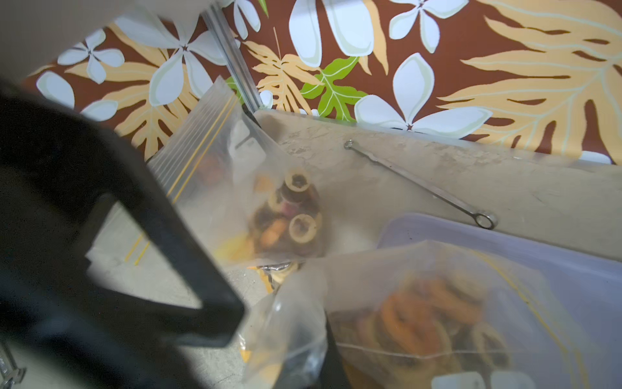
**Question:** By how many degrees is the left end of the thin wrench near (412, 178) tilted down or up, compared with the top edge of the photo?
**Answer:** 29° up

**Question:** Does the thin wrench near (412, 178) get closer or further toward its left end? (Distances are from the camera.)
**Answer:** further

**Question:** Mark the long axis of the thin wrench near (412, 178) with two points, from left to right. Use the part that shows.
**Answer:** (345, 141) and (497, 224)

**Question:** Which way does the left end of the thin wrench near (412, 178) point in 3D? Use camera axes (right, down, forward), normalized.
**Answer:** (-0.52, -0.48, 0.71)

